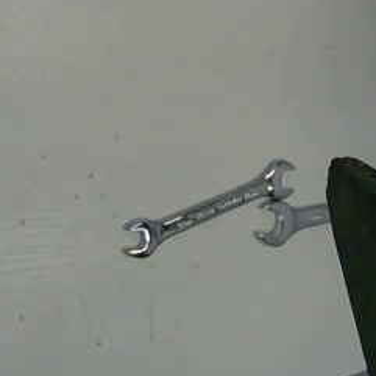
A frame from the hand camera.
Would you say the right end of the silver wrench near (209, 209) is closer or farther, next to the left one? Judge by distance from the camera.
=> Farther
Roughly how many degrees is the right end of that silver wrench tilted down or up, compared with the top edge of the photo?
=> 23° up
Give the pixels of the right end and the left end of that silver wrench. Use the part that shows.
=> (296, 172) and (122, 245)
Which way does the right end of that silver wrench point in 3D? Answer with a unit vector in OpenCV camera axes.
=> (0.81, -0.31, 0.50)
